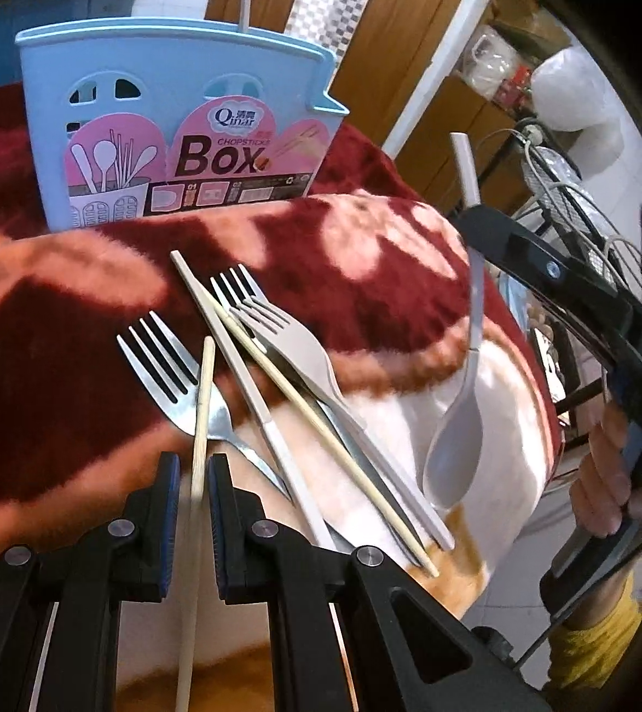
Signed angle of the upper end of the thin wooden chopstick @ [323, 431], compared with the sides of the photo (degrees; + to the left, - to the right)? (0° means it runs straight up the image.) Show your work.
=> Ends: upper [197, 290]; lower [435, 577]
Result: 40
